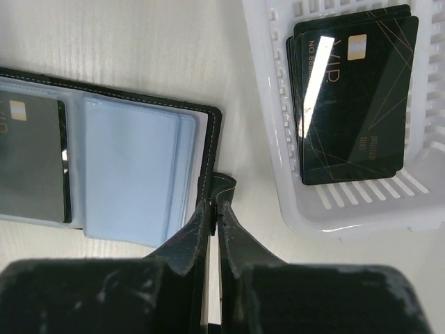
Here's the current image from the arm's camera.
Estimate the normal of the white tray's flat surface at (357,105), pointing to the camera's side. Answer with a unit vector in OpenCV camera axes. x=-0.05, y=0.38, z=-0.92
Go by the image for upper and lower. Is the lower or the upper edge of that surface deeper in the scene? lower
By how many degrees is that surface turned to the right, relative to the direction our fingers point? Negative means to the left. -4
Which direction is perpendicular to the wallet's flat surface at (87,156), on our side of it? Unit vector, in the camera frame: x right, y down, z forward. x=-0.06, y=0.35, z=-0.93
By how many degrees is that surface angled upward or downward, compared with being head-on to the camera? down by 21°
